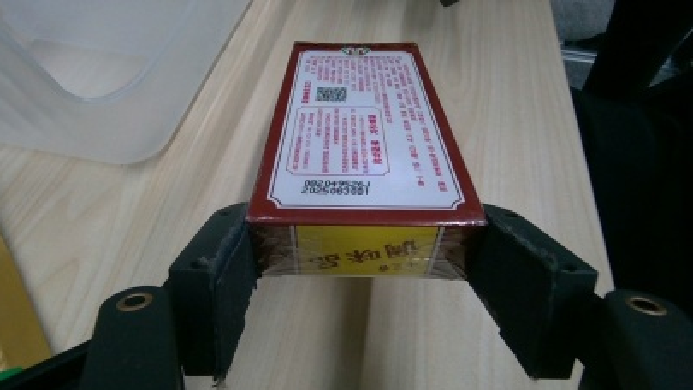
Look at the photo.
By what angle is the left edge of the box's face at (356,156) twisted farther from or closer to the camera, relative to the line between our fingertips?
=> 1 degree farther
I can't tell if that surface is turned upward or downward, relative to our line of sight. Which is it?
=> up
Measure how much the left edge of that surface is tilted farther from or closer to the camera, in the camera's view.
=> 3 degrees closer
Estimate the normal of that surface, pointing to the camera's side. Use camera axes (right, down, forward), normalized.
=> [0.01, -0.70, -0.71]
